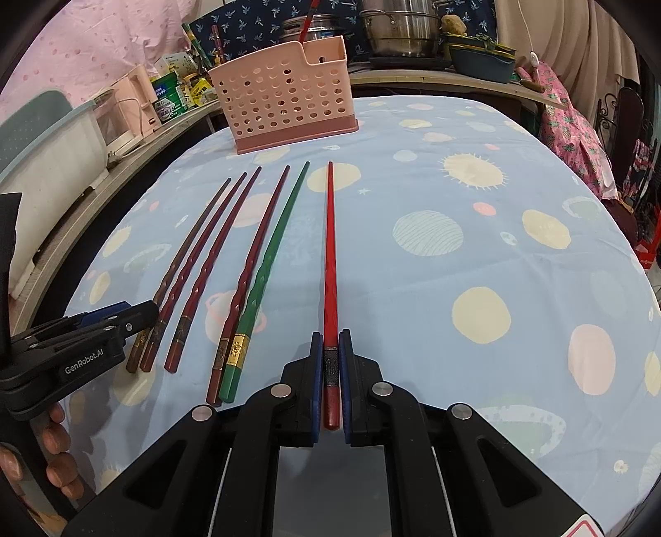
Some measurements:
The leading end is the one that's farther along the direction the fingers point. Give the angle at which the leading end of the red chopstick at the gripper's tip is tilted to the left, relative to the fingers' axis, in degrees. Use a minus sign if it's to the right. 1
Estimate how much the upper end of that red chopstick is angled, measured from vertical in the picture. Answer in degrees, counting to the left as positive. 0
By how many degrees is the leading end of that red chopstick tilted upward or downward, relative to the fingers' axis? 33 degrees upward
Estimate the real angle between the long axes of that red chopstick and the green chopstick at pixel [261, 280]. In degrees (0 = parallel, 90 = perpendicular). 8 degrees
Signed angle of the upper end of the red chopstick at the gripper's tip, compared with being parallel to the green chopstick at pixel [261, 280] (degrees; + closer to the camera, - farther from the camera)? -5
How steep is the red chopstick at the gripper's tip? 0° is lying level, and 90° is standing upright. 4 degrees
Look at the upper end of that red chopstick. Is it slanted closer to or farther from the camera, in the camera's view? farther from the camera
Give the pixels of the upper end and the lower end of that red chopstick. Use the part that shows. [330, 162] and [332, 430]
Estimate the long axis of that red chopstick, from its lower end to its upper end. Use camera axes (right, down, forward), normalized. [0.00, -0.72, 0.70]
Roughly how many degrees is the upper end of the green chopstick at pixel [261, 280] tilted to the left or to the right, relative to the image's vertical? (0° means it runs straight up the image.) 19 degrees to the right
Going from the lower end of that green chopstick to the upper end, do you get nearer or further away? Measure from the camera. further away
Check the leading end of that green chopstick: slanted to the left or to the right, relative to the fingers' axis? to the right
